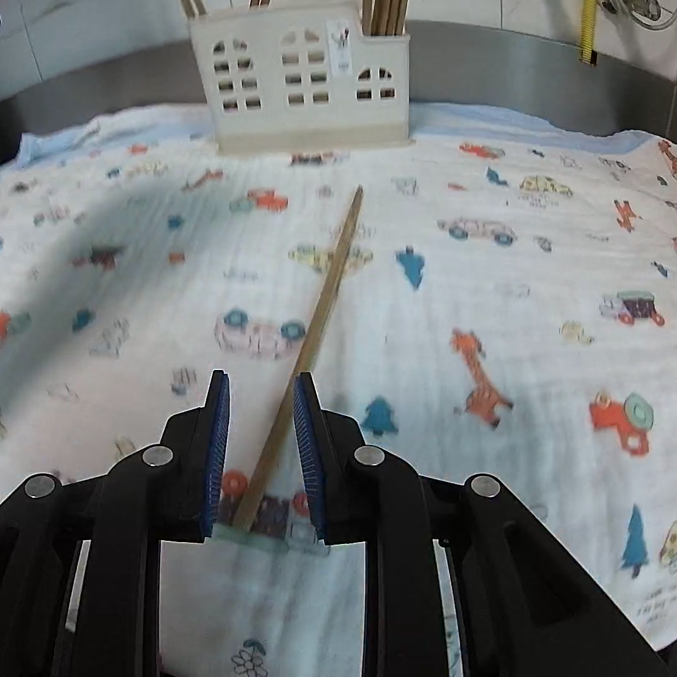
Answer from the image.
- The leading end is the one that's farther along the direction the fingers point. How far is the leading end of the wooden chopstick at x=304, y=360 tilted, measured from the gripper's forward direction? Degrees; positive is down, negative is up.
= -32
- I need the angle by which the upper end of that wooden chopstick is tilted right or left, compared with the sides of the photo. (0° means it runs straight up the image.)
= 20 deg right.
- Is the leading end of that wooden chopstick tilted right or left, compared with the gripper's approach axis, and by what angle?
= 24 deg right.
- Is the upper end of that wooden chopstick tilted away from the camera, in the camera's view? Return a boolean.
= True
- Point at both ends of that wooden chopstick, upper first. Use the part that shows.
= x=361, y=186 and x=238, y=529
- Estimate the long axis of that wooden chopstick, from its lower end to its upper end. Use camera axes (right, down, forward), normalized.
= (0.22, -0.77, 0.60)
